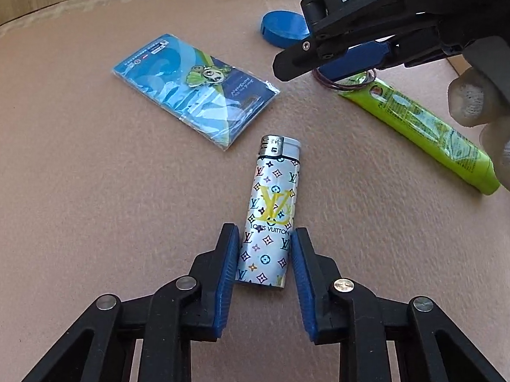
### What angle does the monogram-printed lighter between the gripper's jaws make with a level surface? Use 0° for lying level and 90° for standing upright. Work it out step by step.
Ends: upper (x=284, y=136); lower (x=256, y=284)
Axis, lower to upper (right, down, forward): x=0.20, y=-0.90, z=0.38
Up: x=0.12, y=-0.40, z=-0.91
Result: 2°

